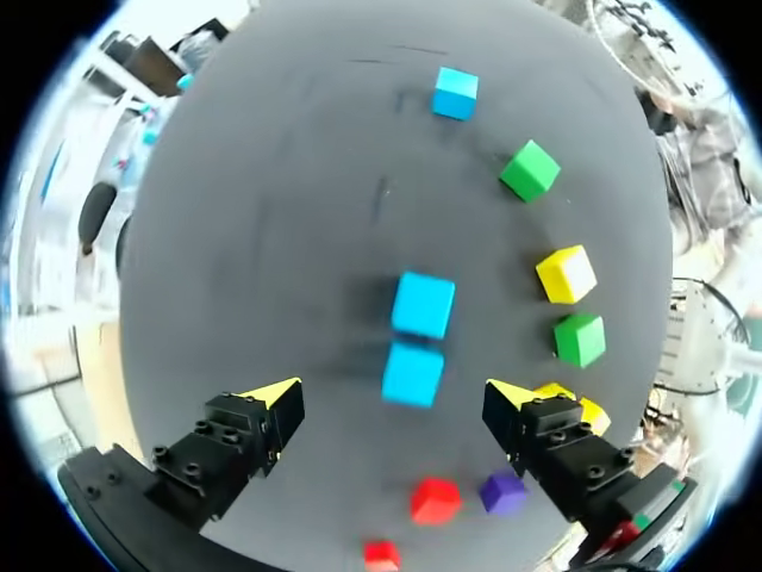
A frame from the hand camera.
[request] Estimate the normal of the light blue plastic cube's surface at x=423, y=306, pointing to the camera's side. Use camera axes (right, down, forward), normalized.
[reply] x=-0.05, y=-0.01, z=-1.00
